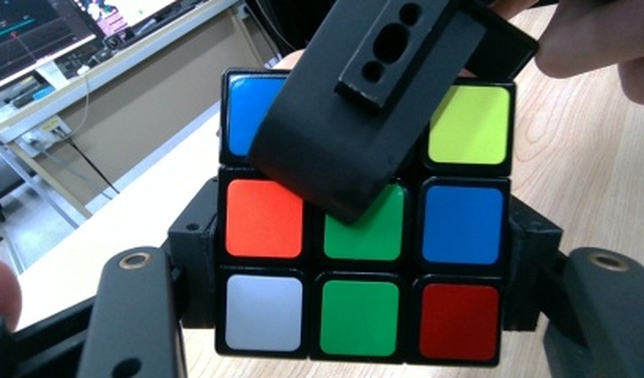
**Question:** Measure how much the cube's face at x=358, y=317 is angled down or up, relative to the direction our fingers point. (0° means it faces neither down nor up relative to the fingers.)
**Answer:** 11 degrees up.

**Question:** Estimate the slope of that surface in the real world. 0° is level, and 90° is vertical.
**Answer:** 60 degrees.

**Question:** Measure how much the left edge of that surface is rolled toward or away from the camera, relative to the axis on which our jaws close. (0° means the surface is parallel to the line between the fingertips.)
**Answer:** 3 degrees away from the camera.

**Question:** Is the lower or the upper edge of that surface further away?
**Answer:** The lower edge.

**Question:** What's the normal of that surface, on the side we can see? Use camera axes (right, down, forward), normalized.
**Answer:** x=-0.02, y=0.11, z=-0.99

